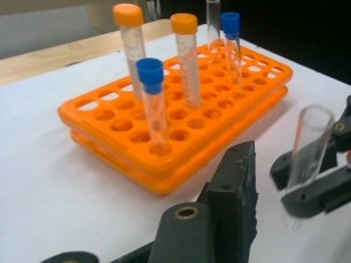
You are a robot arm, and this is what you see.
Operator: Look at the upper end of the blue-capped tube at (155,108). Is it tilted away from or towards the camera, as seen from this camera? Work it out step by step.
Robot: Ends: upper (148,58); lower (161,154)
Axis, lower to upper (right, down, forward): (-0.04, -0.71, -0.70)
Result: towards
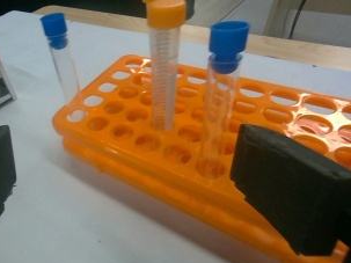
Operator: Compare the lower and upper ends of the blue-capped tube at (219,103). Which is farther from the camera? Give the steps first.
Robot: Ends: lower (209,177); upper (230,21)
Axis, upper to lower (right, down, forward): (0.00, 0.74, 0.67)
Result: lower
